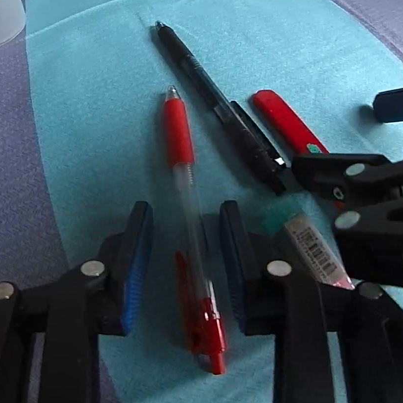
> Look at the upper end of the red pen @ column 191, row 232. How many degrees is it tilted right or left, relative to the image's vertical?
7° left
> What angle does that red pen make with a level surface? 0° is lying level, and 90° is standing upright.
1°
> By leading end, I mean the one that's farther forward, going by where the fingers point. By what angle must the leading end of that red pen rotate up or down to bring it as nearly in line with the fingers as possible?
turn it 39° down
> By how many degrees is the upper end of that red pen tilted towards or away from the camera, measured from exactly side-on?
21° away from the camera
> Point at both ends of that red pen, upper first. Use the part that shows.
column 173, row 86 and column 209, row 376
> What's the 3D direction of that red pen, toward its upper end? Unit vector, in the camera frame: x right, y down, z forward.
(-0.13, -0.92, 0.38)
